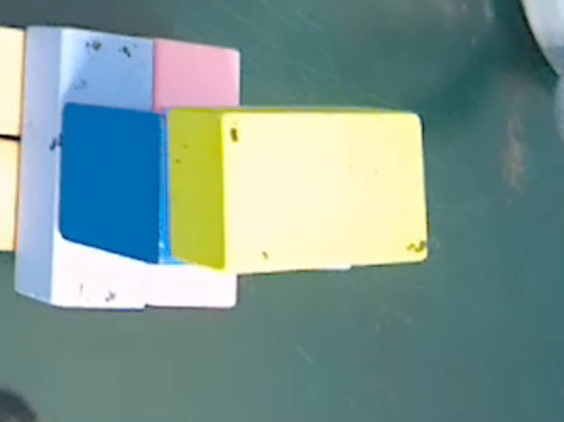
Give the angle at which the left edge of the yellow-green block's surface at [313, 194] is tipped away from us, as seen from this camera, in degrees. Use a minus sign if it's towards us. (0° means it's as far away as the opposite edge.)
-51

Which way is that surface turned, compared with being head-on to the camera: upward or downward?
downward

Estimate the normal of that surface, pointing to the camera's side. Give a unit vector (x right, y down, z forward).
x=0.76, y=0.14, z=-0.63

